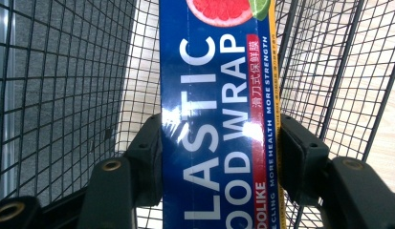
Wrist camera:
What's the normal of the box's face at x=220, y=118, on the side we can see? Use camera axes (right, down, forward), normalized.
[-0.04, 0.01, -1.00]
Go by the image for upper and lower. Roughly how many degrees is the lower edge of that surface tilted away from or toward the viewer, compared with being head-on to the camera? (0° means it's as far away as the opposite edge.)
1 degree away
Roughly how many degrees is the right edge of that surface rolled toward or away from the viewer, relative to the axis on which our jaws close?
2 degrees toward
